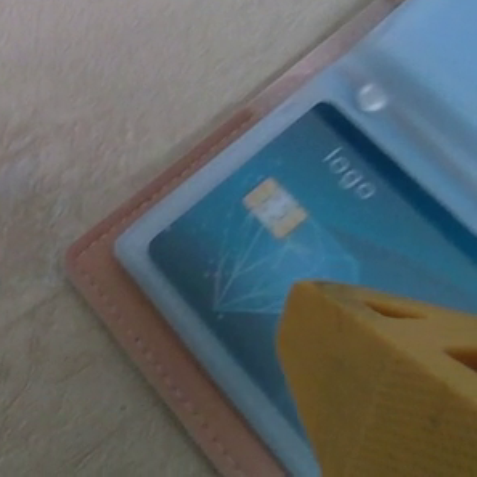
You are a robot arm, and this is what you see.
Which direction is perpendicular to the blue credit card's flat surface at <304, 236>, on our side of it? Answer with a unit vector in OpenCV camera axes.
x=0.23, y=-0.09, z=-0.97
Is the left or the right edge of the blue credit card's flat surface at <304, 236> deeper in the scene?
The right edge
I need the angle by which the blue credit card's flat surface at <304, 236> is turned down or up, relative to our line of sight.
6° up
